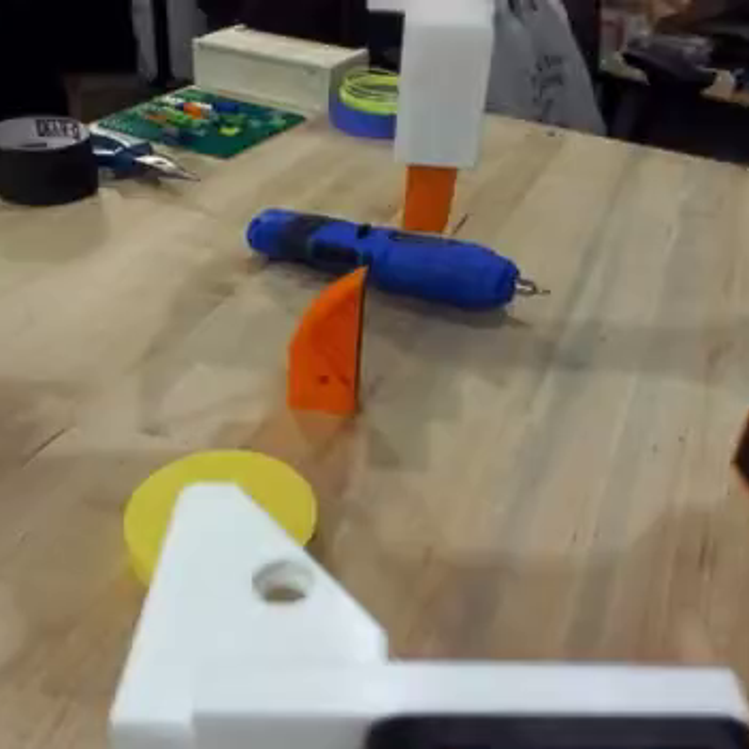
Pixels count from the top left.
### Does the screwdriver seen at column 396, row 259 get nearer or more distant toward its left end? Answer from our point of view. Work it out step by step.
Ends: left column 249, row 223; right column 541, row 295
Axis, right to left (right, down, forward): [-0.92, -0.27, 0.28]
Result: More distant.

